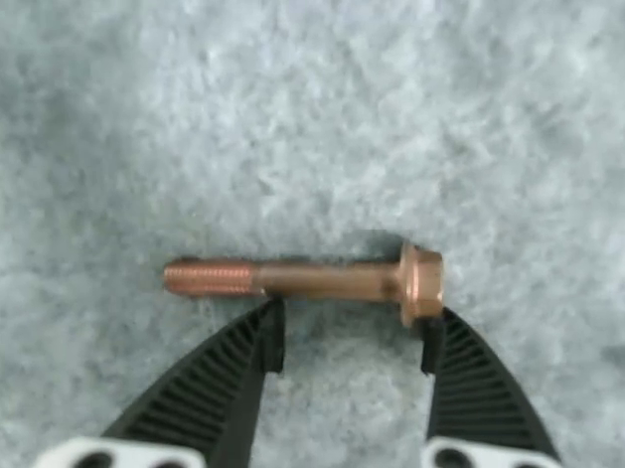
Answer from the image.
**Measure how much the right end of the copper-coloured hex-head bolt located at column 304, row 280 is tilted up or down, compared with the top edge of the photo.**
down by 3°

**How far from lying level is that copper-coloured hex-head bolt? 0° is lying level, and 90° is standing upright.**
4°

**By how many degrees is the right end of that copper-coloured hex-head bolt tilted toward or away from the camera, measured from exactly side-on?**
toward by 17°

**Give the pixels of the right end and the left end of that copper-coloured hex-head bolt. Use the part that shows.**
column 442, row 287 and column 164, row 275

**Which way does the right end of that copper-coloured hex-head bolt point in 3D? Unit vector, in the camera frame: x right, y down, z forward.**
(0.97, 0.02, -0.26)

